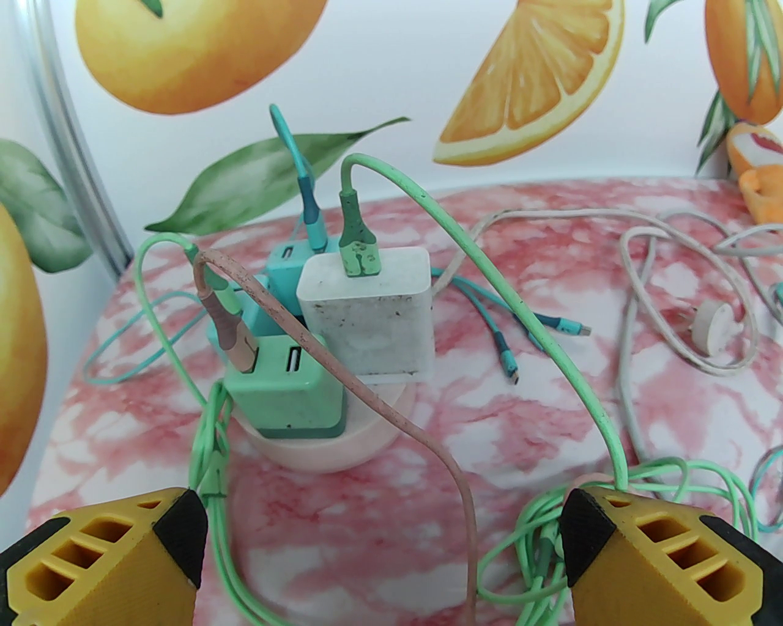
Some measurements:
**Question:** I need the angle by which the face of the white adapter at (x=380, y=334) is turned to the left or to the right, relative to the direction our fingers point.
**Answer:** 1° left

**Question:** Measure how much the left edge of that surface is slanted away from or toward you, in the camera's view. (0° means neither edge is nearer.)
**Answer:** 2° toward

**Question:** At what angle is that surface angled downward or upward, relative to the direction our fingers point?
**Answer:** 14° down

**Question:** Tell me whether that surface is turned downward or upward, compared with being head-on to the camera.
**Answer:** down

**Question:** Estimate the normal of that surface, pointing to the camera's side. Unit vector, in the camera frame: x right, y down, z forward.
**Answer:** [0.04, 0.65, -0.76]

